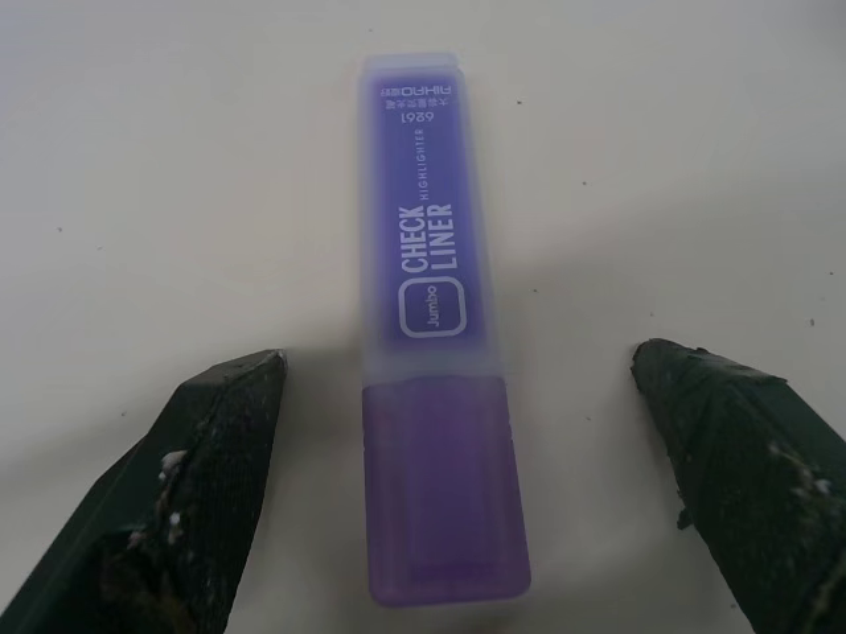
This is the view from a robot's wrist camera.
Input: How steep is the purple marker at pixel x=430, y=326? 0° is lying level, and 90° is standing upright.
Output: 0 degrees
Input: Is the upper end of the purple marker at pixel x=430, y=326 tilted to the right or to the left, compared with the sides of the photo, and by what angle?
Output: 5 degrees to the left
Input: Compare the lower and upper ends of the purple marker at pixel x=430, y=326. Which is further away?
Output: The upper end
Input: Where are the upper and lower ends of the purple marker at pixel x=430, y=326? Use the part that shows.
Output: x=407, y=54 and x=452, y=601
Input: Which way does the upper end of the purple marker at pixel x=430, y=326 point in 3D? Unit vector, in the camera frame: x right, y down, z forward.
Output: (-0.07, -0.92, 0.39)
